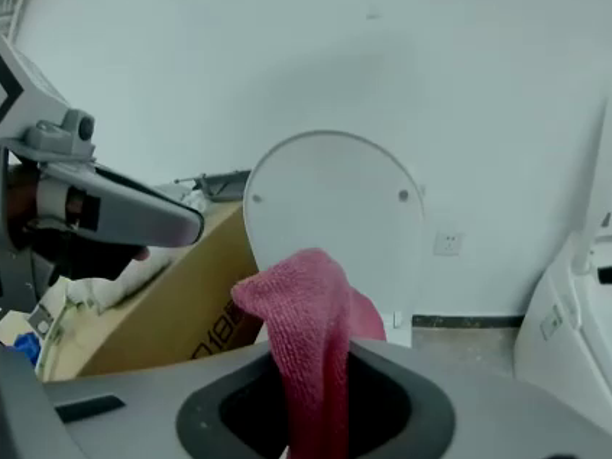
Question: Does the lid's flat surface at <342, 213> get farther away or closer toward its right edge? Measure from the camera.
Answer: closer

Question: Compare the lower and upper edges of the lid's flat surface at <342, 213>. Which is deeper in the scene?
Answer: lower

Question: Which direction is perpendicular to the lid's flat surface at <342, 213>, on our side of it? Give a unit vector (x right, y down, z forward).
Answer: [-0.33, 0.46, -0.82]

